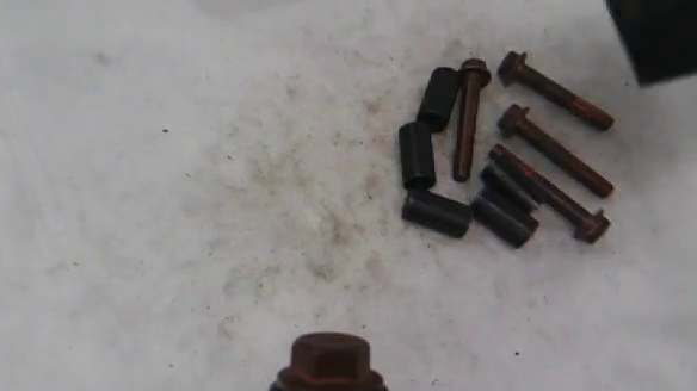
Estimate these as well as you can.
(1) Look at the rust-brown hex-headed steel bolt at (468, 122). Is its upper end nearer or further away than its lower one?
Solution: further away
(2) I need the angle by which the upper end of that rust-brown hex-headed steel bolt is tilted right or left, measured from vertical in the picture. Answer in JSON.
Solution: {"direction": "right", "degrees": 7}
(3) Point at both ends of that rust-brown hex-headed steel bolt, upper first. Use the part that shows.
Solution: (476, 58) and (460, 181)
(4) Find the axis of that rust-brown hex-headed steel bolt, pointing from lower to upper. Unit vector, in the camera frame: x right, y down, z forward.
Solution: [0.17, -0.89, 0.43]
